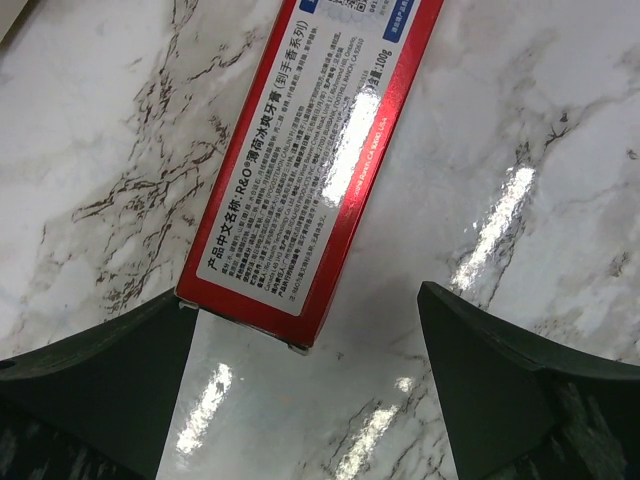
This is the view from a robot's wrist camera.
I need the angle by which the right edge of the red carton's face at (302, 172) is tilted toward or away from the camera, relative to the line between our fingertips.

3 deg toward the camera

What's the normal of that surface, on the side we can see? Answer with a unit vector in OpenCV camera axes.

x=-0.06, y=0.04, z=-1.00

